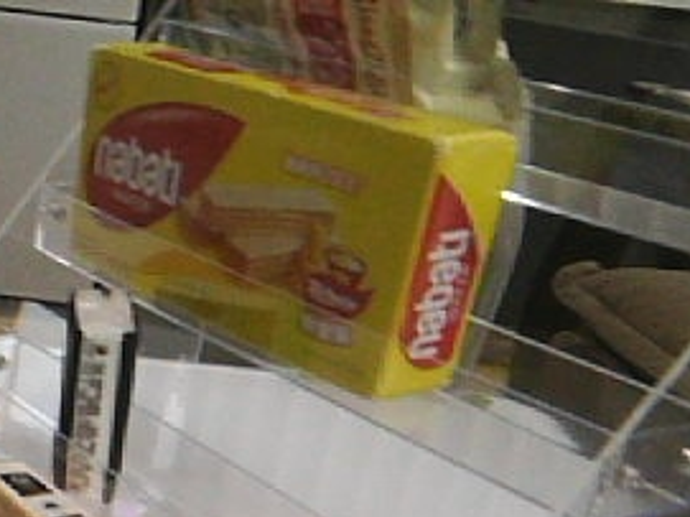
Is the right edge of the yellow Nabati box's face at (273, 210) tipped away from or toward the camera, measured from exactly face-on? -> Toward the camera
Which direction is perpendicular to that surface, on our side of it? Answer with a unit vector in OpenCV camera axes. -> (-0.69, 0.05, -0.72)
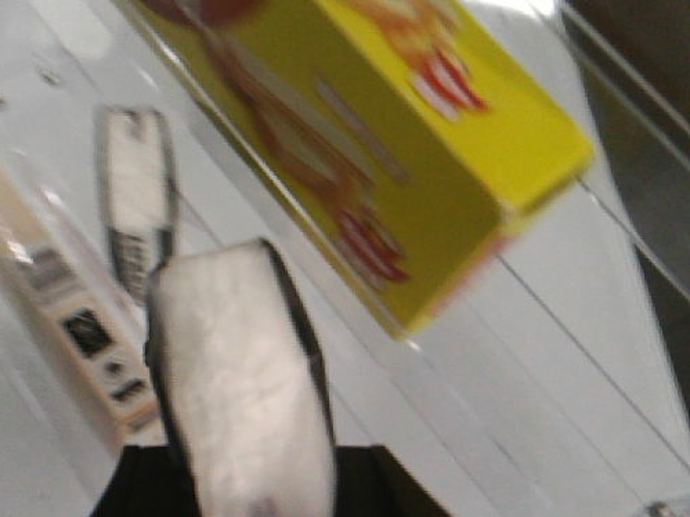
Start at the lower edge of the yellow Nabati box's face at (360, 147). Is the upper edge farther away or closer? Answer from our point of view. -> Closer
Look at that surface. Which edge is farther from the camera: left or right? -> The left edge
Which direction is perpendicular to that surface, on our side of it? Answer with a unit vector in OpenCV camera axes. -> (-0.71, 0.49, -0.50)
